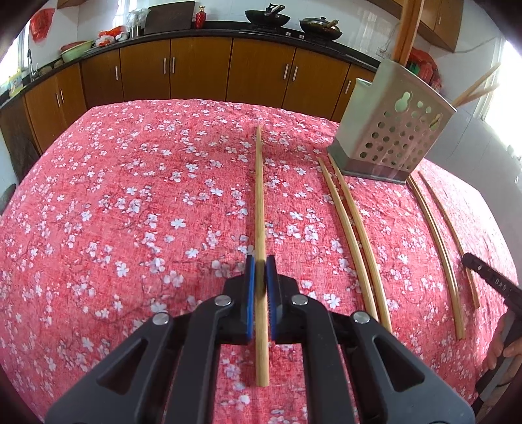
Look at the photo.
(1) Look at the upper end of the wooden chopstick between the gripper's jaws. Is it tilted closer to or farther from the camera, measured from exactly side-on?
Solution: Farther from the camera
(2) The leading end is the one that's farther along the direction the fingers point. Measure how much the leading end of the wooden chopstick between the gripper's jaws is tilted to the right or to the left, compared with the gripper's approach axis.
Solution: To the left by 1°
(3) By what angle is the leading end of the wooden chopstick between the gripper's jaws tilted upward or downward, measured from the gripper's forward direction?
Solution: Upward by 36°
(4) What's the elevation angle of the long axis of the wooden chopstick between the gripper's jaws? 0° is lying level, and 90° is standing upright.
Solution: 0°
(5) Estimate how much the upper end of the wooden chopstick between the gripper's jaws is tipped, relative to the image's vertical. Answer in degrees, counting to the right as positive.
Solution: -1
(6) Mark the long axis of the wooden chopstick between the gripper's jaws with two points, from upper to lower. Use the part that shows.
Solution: (258, 125) and (262, 387)
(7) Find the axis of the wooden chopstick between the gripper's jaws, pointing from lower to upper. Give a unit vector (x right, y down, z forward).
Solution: x=-0.01, y=-0.78, z=0.63
